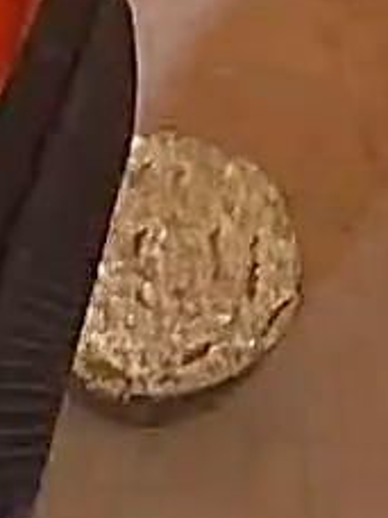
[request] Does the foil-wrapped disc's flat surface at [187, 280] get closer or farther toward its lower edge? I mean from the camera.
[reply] Closer
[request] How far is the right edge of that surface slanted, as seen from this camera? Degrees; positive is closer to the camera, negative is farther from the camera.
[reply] -2
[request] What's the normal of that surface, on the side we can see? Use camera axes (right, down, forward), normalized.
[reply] [0.04, -0.20, -0.98]
